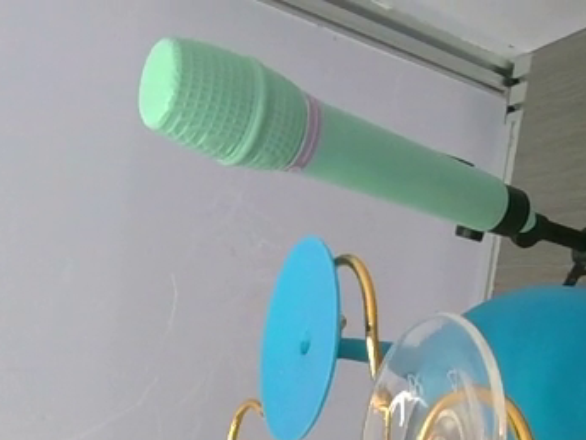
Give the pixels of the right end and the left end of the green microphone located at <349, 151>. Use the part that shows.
<535, 221> and <142, 73>
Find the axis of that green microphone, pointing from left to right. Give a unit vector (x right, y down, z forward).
x=0.81, y=0.20, z=0.55
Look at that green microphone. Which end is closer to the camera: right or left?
left
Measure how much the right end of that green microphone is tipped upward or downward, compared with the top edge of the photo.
down by 21 degrees
